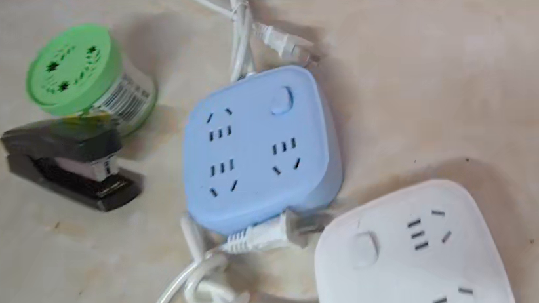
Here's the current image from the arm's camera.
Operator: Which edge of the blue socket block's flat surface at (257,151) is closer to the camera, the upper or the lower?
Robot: Lower
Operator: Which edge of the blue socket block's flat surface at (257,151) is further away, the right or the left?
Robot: Left
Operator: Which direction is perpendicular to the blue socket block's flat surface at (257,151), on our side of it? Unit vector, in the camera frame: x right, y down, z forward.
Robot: x=-0.43, y=-0.42, z=-0.80
